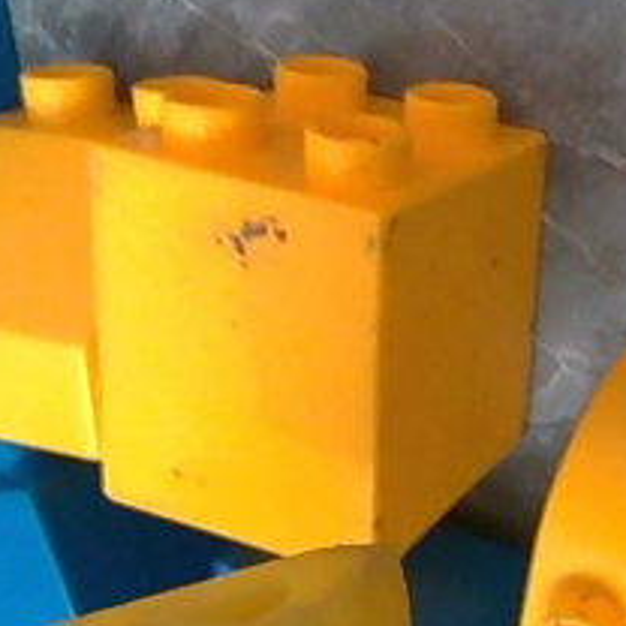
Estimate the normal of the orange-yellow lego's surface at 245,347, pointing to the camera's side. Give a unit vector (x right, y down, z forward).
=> x=-0.58, y=0.35, z=-0.74
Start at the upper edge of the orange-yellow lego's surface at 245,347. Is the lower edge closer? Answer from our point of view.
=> No.
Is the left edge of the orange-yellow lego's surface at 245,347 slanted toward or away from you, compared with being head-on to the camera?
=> Away.
